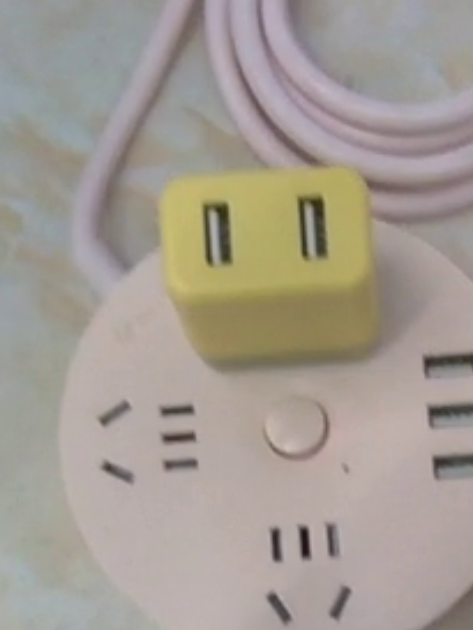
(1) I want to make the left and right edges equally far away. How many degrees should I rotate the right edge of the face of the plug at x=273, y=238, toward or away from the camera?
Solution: turn it away from the camera by 6 degrees
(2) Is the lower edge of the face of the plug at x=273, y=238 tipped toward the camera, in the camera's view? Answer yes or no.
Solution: yes
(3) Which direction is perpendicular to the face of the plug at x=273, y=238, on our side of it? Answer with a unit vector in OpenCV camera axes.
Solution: (-0.14, -0.36, -0.92)
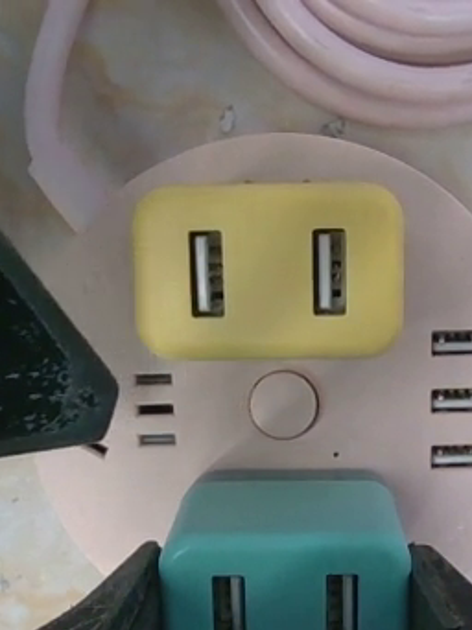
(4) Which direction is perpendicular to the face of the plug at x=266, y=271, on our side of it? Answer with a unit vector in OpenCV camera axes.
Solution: (-0.08, 0.06, -1.00)
